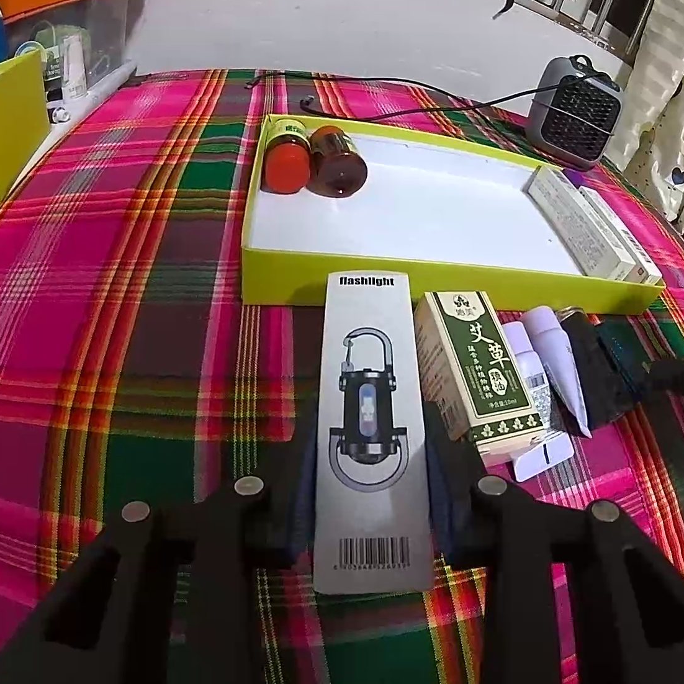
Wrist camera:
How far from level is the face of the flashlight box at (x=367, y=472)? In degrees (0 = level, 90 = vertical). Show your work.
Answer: Normal (right, down, forward): x=-0.03, y=-0.54, z=-0.84
Up: x=0.15, y=-0.57, z=-0.81
Result: 11°
